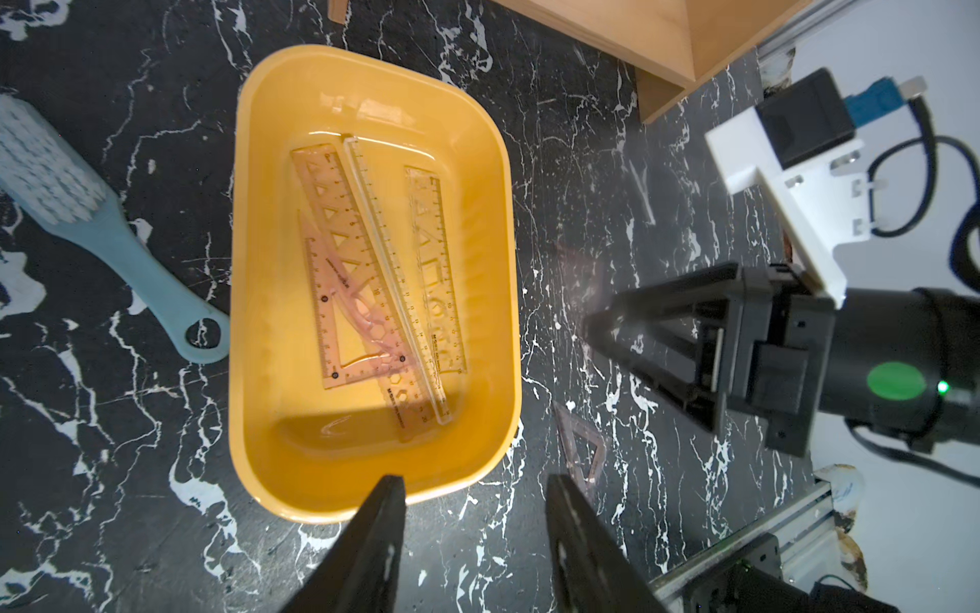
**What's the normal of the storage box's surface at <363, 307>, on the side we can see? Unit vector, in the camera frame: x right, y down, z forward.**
x=0.47, y=-0.09, z=-0.88

